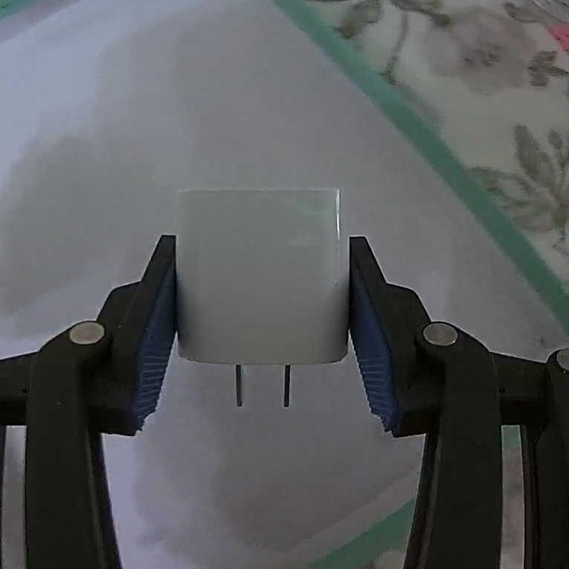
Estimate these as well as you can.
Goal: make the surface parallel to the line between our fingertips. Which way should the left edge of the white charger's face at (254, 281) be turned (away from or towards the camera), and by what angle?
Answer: turn it towards the camera by 4°
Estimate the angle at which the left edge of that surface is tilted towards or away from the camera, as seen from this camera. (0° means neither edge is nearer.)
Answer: away by 5°
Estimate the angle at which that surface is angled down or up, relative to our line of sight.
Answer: down by 7°
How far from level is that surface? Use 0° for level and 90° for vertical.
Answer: 20°
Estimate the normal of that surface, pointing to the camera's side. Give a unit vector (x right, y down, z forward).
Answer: x=-0.01, y=0.13, z=-0.99
